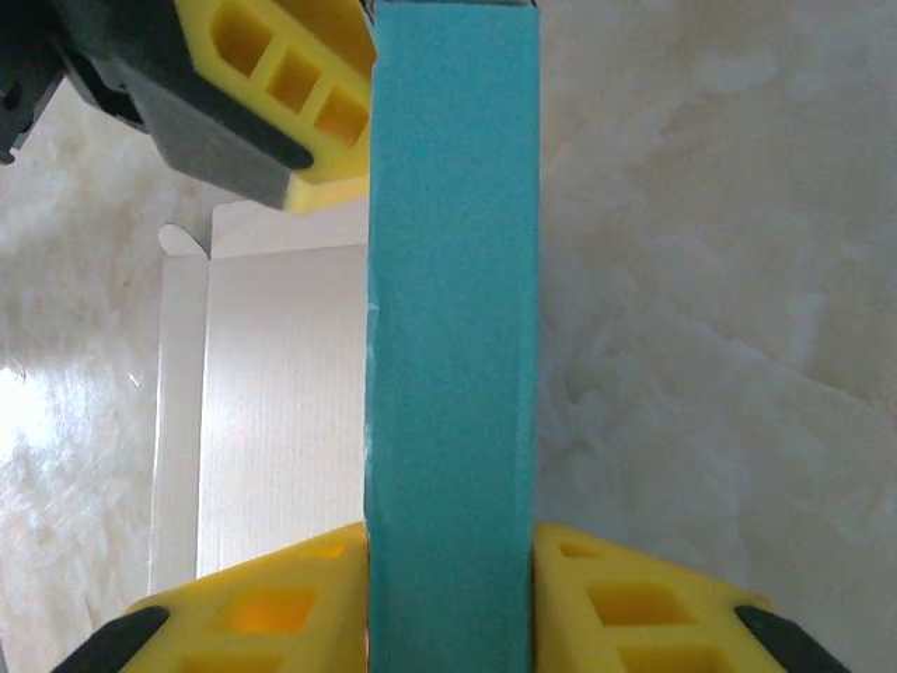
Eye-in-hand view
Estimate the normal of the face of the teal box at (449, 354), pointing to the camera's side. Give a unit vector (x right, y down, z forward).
[-0.01, -0.09, -1.00]
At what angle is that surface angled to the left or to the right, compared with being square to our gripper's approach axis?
Left by 1 deg.
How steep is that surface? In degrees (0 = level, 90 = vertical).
23 deg.
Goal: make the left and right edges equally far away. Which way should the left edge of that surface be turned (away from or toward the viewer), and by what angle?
0 deg.
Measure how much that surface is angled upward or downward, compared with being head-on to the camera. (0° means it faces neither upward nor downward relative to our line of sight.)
Up by 3 deg.
